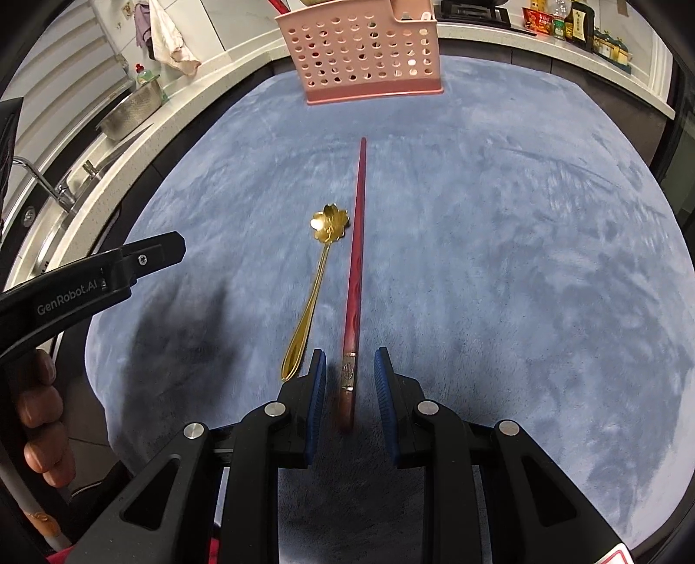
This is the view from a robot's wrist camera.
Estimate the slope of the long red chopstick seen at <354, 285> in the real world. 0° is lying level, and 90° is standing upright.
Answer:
1°
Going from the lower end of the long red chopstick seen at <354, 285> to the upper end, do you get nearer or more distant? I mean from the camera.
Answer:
More distant
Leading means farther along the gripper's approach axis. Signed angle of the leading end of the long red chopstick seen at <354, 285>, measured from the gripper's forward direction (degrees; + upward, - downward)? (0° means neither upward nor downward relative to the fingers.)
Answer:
48
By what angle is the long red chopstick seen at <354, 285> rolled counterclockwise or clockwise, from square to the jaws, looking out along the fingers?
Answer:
Clockwise by 5°
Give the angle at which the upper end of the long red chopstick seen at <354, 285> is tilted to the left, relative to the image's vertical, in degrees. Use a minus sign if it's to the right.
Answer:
-4
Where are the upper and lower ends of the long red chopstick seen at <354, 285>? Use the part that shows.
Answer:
<363, 137> and <345, 432>
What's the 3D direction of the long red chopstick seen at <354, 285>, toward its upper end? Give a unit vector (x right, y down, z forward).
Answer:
[0.07, -0.87, 0.49]
